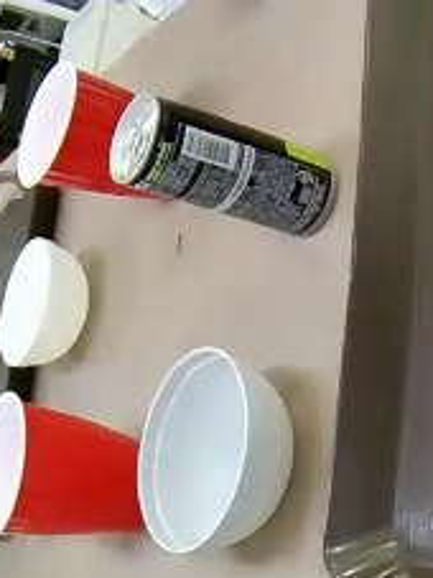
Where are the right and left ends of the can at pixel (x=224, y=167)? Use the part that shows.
(x=331, y=206) and (x=116, y=132)
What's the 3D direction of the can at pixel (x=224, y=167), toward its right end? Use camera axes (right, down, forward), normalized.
x=0.85, y=0.24, z=0.47
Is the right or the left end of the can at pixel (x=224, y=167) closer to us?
the left end
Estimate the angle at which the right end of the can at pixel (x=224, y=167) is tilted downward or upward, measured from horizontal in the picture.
downward by 19 degrees
